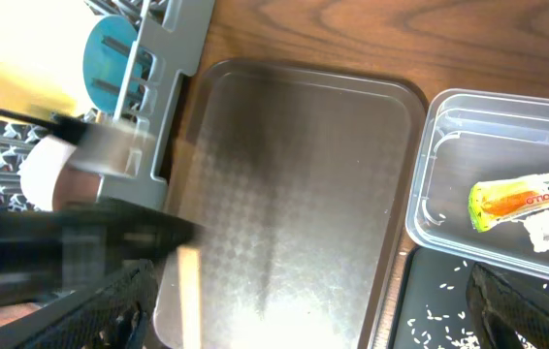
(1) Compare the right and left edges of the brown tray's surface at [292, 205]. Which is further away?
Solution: Left.
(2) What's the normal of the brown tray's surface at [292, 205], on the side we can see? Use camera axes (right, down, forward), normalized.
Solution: (-0.37, -0.09, -0.93)
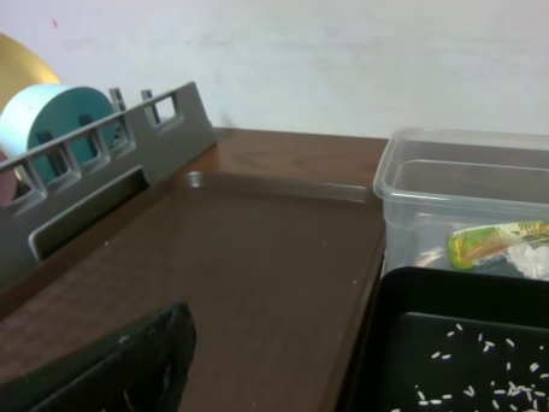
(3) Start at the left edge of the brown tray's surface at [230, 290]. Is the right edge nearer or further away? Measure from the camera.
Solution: Nearer.
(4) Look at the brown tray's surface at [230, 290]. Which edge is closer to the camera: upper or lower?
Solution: Lower.
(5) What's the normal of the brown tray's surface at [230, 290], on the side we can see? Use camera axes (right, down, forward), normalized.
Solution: (-0.14, -0.85, -0.51)
